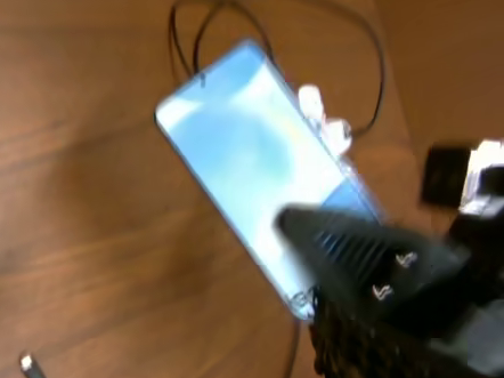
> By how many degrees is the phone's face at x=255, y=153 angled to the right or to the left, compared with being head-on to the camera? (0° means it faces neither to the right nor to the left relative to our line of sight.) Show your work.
Normal (right, down, forward): (0.16, 0.14, -0.98)
Result: to the right by 10 degrees
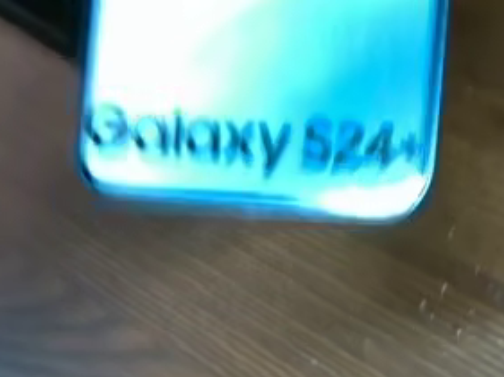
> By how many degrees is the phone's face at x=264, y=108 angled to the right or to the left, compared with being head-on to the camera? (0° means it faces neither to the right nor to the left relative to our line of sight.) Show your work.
Normal (right, down, forward): (-0.39, -0.23, -0.89)
Result: to the left by 22 degrees
